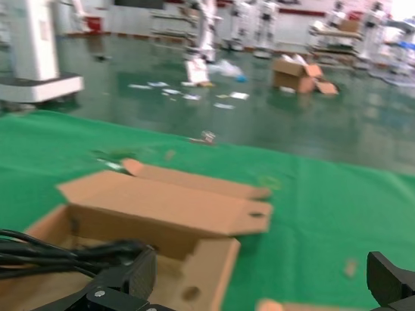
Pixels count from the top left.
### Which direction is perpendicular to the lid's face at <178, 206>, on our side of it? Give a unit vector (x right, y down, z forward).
[0.12, -0.97, -0.19]

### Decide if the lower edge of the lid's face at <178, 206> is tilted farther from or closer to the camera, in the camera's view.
closer to the camera

